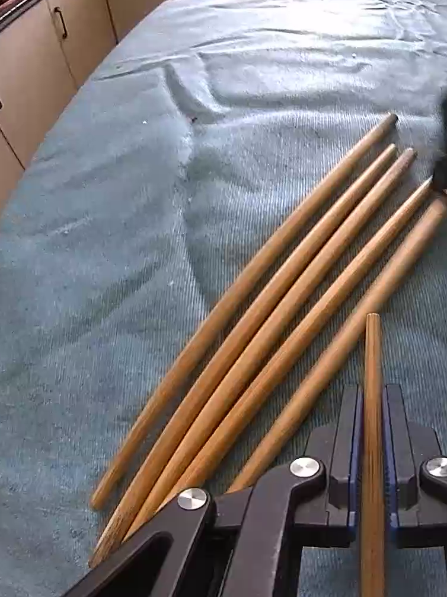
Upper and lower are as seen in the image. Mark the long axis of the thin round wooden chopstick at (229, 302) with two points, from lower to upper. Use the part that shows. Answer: (94, 509) and (396, 115)
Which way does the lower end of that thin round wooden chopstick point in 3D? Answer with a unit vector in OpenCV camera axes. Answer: (-0.61, 0.76, -0.22)
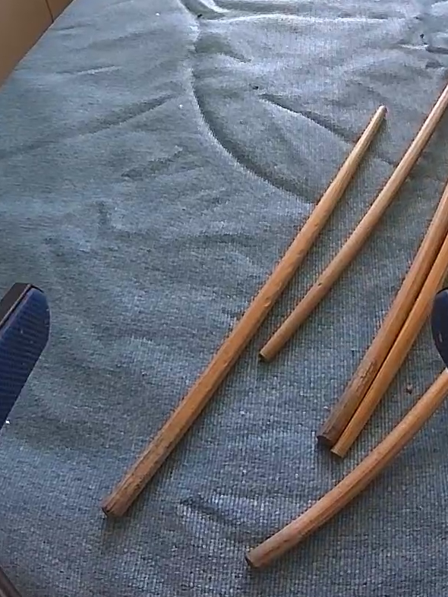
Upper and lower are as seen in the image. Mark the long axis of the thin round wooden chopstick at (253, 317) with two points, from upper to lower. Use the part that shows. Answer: (385, 106) and (106, 514)
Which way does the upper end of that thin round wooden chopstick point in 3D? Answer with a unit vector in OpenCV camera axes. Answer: (0.54, -0.75, 0.37)
